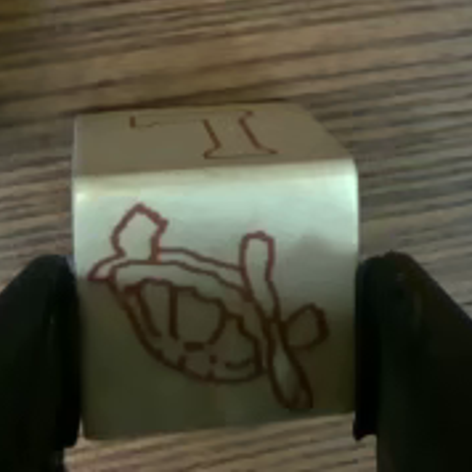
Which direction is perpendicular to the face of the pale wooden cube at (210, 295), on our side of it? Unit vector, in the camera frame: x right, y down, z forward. (0.13, 0.31, -0.94)
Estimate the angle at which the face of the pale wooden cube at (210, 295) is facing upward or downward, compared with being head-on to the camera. 22 degrees downward
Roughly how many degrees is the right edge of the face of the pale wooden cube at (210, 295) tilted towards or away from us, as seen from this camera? 6 degrees away from us
